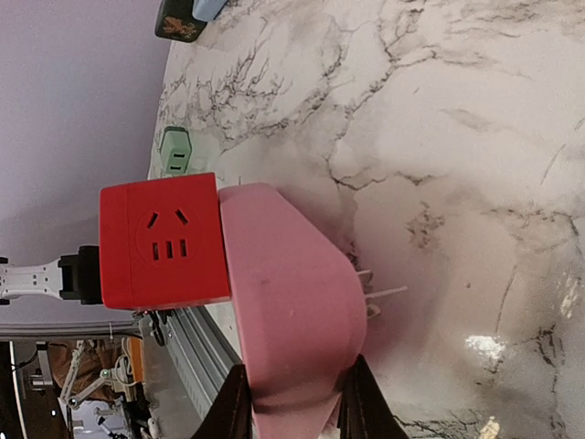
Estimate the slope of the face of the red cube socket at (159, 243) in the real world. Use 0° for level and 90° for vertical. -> 66 deg
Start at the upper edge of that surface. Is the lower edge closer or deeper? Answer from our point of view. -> Closer
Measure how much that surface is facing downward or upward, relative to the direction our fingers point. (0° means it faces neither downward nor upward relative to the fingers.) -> 44 deg upward
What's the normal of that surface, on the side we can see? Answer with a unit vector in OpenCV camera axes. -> x=0.17, y=-0.30, z=-0.94
